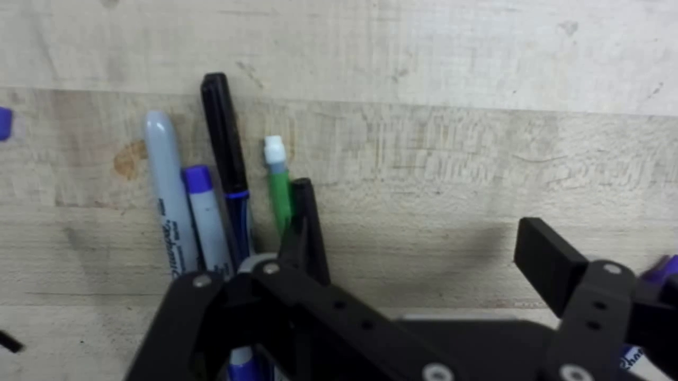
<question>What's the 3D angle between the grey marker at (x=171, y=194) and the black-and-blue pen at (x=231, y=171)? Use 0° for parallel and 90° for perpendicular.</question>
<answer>5°.</answer>
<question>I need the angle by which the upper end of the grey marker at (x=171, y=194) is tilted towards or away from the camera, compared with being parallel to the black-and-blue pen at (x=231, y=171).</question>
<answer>3° away.</answer>
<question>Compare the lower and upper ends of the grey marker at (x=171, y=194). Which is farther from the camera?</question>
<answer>Lower.</answer>
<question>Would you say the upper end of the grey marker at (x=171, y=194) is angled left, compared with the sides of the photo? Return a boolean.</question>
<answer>True</answer>
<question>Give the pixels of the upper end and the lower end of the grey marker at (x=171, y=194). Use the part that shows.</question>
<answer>(x=156, y=110) and (x=185, y=275)</answer>
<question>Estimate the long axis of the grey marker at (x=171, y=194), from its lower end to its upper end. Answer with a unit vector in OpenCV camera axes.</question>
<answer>(-0.07, -0.97, -0.22)</answer>
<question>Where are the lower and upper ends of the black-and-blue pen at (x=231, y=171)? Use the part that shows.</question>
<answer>(x=250, y=265) and (x=211, y=73)</answer>
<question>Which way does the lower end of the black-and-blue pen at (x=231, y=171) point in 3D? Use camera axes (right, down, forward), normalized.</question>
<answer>(0.11, 0.95, 0.30)</answer>
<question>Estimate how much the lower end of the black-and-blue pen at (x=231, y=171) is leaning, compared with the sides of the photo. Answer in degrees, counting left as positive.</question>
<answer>-12</answer>
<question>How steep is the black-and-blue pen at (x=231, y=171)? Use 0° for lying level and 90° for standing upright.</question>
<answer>1°.</answer>
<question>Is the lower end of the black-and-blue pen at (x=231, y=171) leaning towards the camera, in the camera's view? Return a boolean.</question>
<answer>False</answer>
